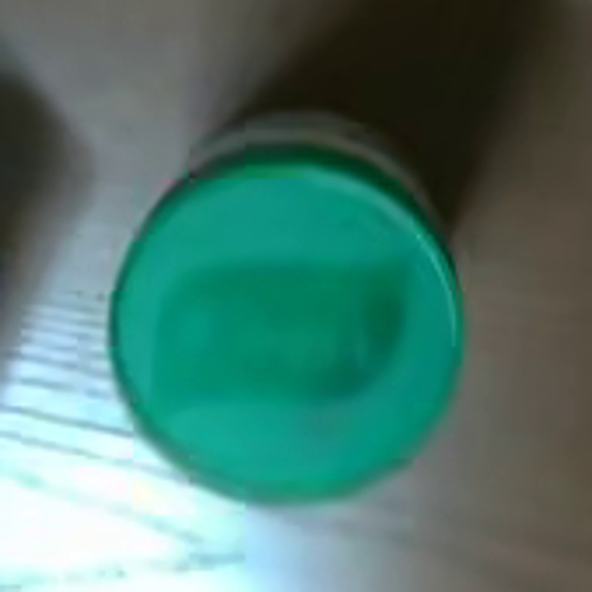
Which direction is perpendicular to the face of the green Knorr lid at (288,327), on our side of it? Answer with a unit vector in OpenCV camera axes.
x=-0.03, y=0.25, z=-0.97
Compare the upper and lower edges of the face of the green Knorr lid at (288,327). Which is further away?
lower
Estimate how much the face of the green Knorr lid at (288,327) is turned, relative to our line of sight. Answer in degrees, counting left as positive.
2
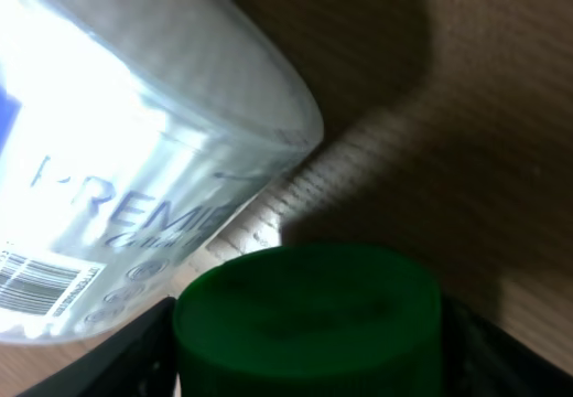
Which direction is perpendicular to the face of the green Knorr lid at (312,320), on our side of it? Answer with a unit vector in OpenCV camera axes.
x=-0.05, y=-0.93, z=-0.37
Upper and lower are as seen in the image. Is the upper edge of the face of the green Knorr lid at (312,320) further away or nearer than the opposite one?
further away
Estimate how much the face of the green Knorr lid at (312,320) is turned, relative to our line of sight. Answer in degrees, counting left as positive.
2
